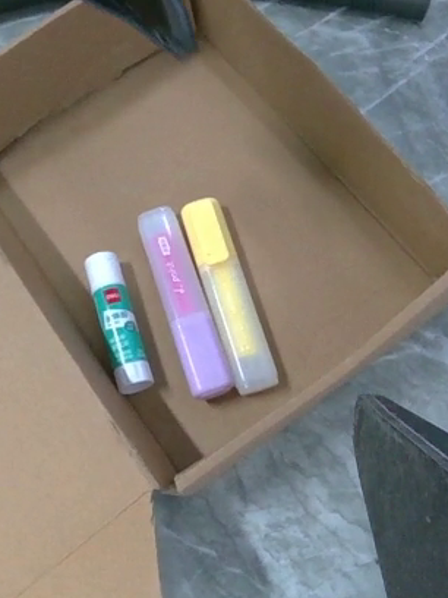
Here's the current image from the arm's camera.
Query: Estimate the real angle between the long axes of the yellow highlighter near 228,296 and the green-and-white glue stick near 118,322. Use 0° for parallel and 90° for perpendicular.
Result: 2°
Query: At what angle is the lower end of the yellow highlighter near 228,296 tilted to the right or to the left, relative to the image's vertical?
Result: right by 19°
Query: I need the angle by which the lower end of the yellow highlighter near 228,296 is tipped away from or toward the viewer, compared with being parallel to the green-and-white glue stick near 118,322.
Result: away by 1°
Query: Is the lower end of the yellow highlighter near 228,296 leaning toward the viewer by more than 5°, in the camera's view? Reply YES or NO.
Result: YES
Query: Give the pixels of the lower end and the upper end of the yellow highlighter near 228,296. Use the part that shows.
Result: 260,391 and 196,201
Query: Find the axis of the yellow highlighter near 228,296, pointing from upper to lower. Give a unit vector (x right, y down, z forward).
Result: (0.30, 0.89, -0.33)
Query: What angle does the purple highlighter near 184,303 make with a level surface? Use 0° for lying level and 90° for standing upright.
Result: 1°
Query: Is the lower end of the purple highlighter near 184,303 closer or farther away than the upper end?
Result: closer
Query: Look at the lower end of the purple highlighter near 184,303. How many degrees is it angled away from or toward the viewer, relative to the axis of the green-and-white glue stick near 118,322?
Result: toward by 2°
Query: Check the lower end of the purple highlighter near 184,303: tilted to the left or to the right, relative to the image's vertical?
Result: right
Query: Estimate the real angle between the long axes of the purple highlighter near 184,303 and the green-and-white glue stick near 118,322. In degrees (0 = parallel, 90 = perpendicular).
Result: 2°
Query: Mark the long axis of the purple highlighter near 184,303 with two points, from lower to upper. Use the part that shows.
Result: 216,396 and 152,209
